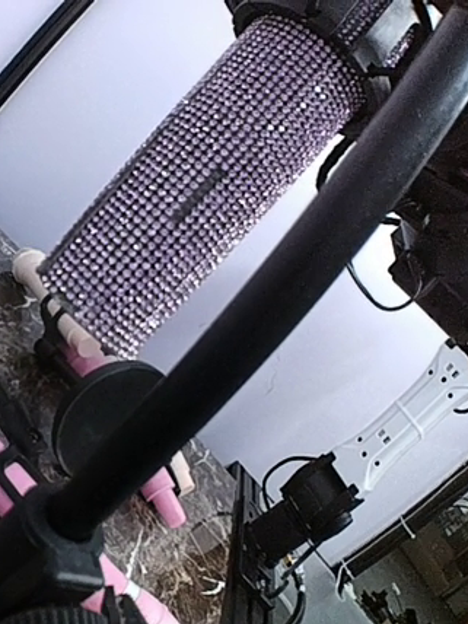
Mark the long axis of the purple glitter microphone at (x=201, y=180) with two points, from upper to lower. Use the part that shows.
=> (x=324, y=40) and (x=78, y=319)
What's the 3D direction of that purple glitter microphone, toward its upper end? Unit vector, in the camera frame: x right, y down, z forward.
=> x=0.69, y=-0.73, z=0.02
